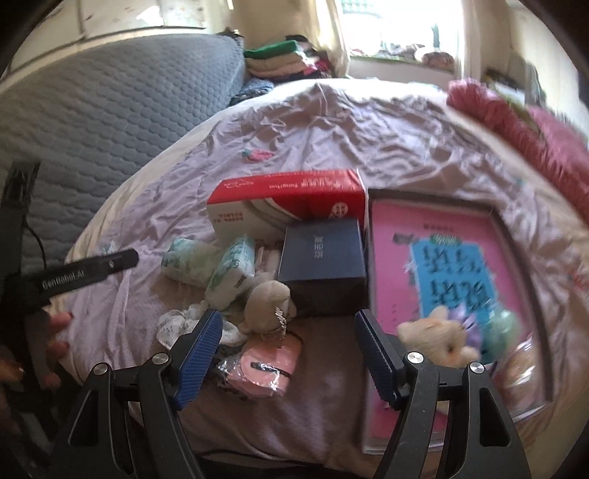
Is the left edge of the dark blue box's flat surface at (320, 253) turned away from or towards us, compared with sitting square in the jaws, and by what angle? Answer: 12 deg away from us
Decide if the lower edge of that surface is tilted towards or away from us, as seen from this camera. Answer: towards us
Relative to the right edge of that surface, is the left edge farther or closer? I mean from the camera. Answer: farther
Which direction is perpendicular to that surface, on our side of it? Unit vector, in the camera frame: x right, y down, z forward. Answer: [-0.20, -0.69, -0.70]
